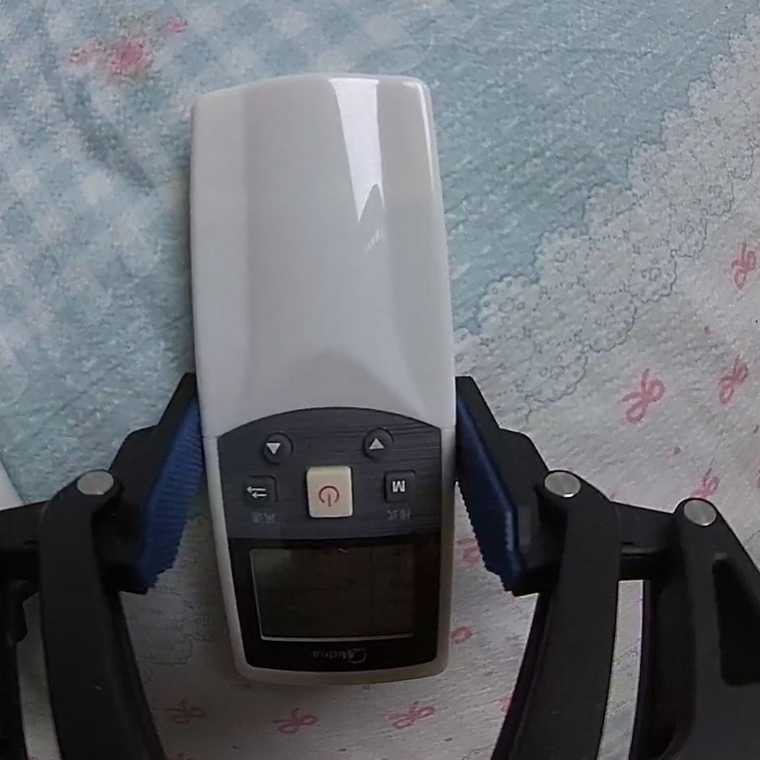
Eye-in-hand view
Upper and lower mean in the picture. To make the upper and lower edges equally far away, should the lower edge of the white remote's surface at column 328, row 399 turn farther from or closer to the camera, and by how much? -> turn it closer to the camera by 9 degrees
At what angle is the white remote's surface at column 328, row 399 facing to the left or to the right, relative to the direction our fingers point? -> to the left by 3 degrees
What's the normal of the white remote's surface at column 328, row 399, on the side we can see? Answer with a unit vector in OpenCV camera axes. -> [0.07, 0.12, -0.99]
